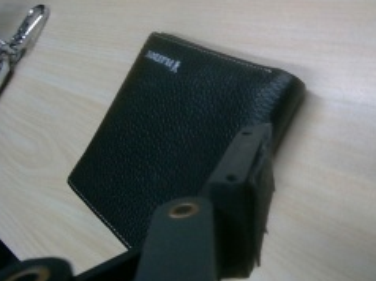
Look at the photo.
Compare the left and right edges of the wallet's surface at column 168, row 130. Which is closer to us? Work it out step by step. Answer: Normal (right, down, forward): [-0.72, -0.23, -0.66]
Result: right
